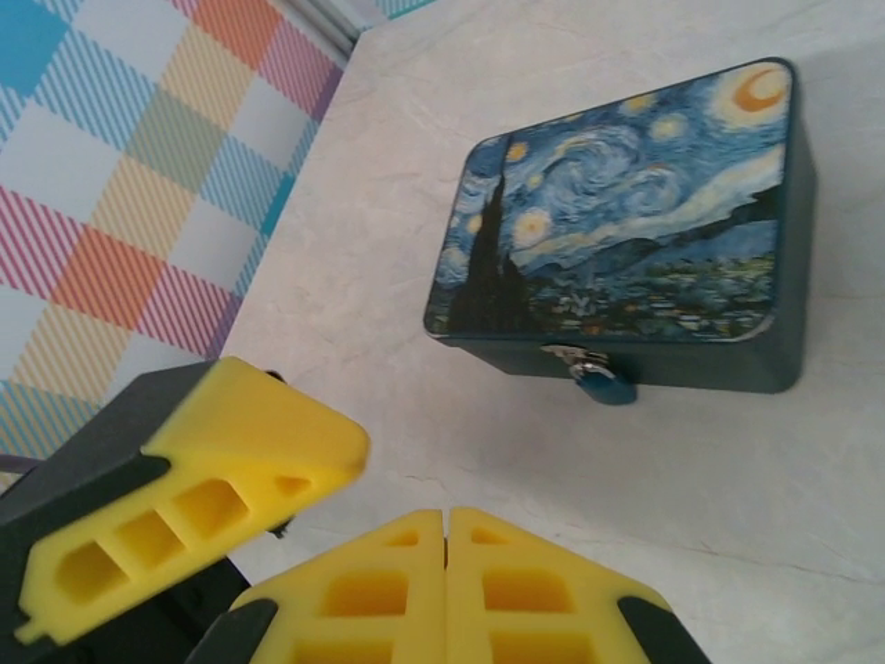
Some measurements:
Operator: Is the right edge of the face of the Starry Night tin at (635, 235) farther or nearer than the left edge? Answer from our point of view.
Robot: Nearer
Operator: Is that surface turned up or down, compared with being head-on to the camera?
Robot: Up
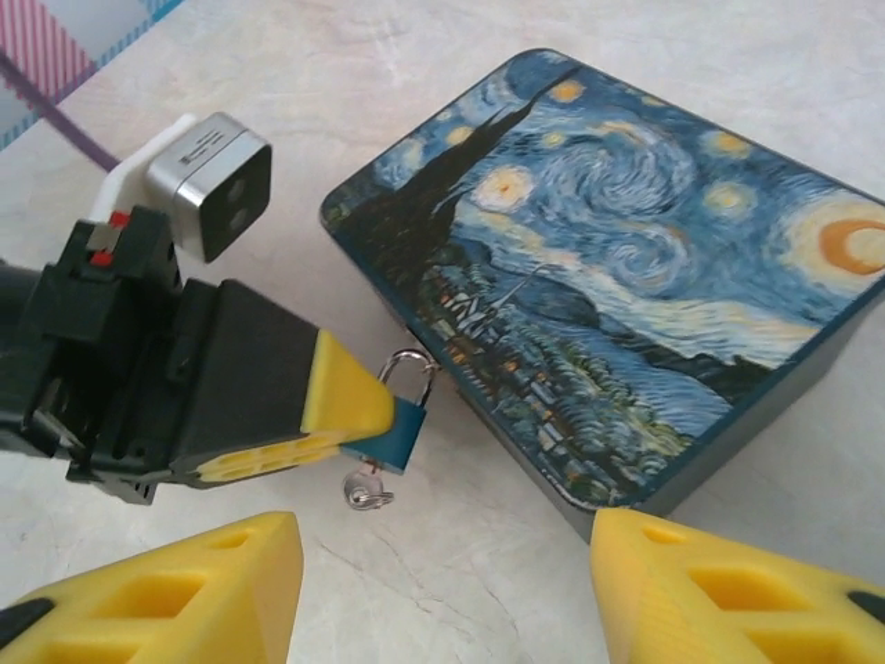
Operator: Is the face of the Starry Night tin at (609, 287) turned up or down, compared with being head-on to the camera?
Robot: Up
